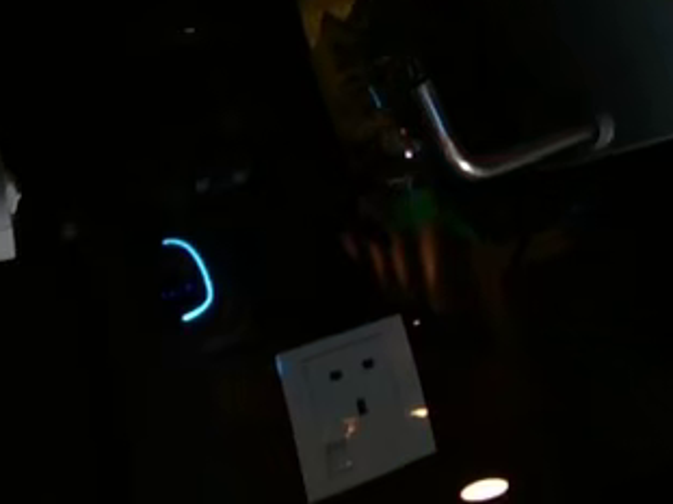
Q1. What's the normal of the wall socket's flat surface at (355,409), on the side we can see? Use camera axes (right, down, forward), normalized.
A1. (0.28, -0.01, -0.96)

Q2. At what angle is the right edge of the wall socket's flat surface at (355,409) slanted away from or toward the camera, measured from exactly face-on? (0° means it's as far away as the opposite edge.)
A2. Away by 18°

